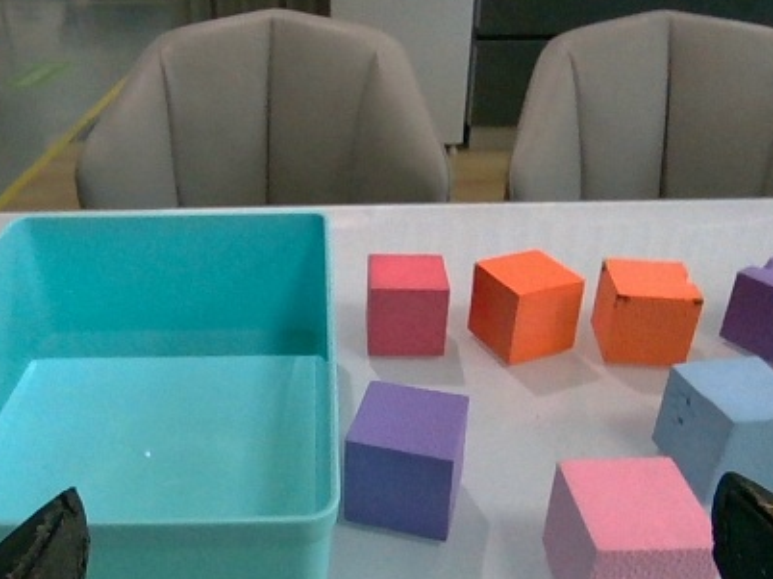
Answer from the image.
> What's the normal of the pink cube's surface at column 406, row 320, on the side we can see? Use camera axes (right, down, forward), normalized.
(0.00, 0.48, -0.88)
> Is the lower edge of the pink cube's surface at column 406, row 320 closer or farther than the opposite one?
farther
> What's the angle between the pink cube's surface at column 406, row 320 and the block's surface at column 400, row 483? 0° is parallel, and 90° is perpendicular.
12 deg
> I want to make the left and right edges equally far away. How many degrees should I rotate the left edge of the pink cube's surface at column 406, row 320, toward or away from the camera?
turn it away from the camera by 2 deg
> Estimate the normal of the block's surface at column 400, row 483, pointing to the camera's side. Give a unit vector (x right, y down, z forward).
(-0.21, 0.48, -0.85)
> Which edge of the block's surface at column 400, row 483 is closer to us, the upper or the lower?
upper
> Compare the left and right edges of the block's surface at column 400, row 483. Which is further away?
left
